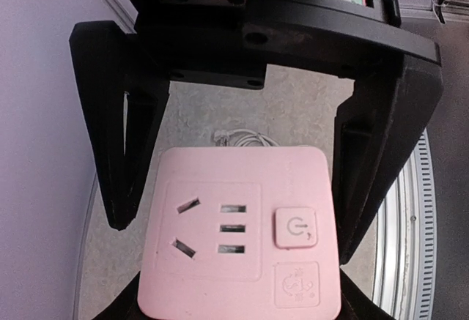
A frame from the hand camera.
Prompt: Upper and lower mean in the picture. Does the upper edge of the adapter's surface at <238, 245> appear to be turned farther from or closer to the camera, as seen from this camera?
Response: Farther from the camera

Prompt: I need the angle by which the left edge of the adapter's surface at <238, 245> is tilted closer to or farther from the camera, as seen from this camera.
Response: 3 degrees farther from the camera

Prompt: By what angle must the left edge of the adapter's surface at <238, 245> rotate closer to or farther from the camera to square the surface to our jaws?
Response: Turn it 3 degrees closer to the camera

